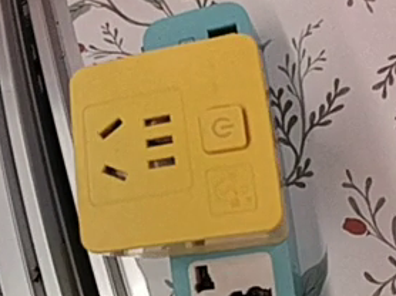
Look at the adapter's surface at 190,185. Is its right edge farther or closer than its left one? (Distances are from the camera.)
closer

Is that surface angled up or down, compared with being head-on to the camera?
up

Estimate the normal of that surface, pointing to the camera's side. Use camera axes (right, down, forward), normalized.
[-0.22, -0.22, -0.95]

